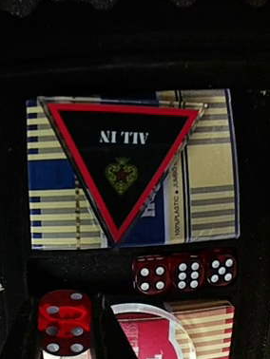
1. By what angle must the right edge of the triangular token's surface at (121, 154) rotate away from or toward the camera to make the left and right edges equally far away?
Turn it toward the camera by 3°
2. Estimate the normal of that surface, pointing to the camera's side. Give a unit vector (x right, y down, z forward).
x=0.09, y=-0.01, z=-1.00
